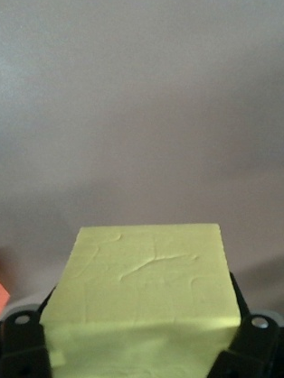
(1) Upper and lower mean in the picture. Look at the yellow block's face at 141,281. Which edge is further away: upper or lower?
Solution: upper
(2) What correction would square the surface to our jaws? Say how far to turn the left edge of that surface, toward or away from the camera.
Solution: turn it away from the camera by 1 deg
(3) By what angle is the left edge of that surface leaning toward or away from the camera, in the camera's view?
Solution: away by 4 deg
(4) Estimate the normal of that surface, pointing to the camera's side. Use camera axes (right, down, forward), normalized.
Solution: (-0.03, -0.90, -0.43)
